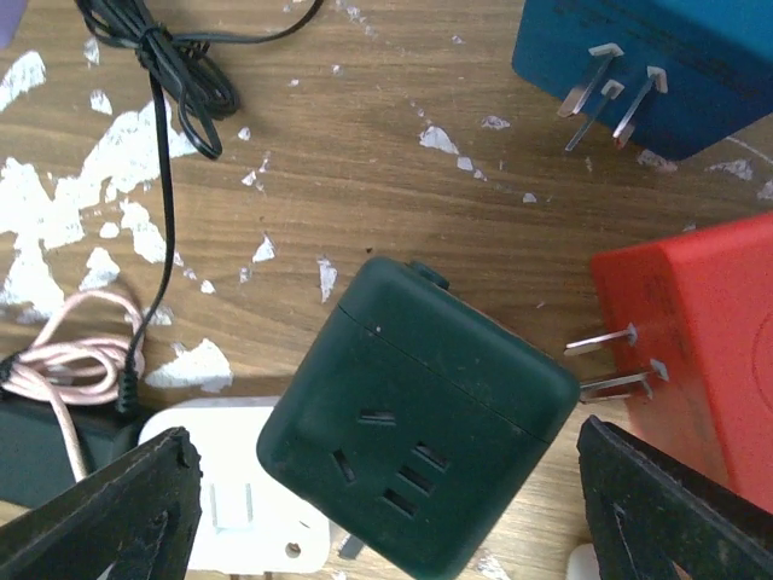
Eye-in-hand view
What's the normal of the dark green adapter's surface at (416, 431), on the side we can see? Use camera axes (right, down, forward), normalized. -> x=-0.13, y=0.02, z=-0.99
